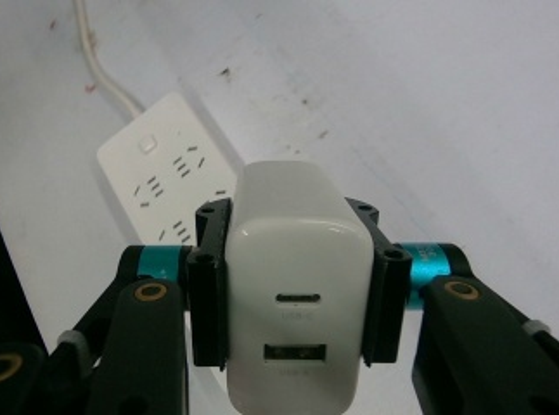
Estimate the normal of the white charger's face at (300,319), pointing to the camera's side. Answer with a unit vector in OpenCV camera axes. (0.07, 0.29, -0.95)
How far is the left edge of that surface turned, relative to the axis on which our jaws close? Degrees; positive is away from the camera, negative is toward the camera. 1
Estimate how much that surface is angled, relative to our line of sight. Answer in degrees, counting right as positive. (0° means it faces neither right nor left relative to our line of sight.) 8
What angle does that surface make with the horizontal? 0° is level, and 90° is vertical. 32°
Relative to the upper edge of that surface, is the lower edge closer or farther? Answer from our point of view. Farther
